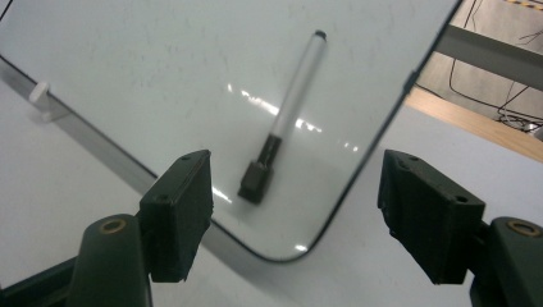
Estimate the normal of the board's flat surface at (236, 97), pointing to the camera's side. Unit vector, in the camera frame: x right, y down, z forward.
[-0.28, -0.17, -0.95]
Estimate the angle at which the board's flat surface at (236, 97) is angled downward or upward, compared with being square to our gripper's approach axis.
up by 28 degrees
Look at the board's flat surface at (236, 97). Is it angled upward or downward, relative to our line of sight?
up
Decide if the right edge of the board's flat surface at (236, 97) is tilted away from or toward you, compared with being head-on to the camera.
toward
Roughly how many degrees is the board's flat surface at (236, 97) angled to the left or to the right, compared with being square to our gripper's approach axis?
left by 19 degrees
